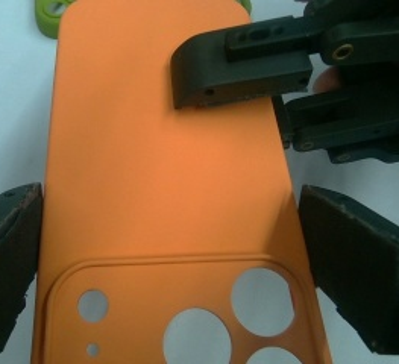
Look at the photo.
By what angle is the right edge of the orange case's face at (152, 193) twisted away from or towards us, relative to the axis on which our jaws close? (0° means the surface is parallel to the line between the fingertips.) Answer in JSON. {"direction": "away", "degrees": 2}
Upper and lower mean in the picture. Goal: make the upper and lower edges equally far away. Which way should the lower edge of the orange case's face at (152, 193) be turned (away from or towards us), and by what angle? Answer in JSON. {"turn": "away", "degrees": 22}
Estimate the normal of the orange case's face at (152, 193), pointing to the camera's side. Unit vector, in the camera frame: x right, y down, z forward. [0.20, -0.40, -0.90]
